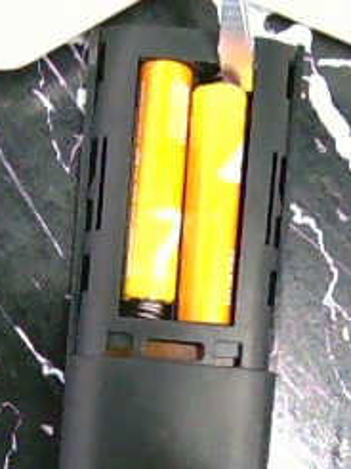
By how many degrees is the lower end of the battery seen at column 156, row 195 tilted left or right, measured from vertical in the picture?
Left by 4 degrees
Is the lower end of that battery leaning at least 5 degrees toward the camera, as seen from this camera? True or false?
True
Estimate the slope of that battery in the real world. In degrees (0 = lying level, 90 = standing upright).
4 degrees
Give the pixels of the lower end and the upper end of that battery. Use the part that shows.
column 147, row 317 and column 166, row 60
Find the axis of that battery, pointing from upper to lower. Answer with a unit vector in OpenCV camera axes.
x=-0.07, y=0.97, z=-0.25
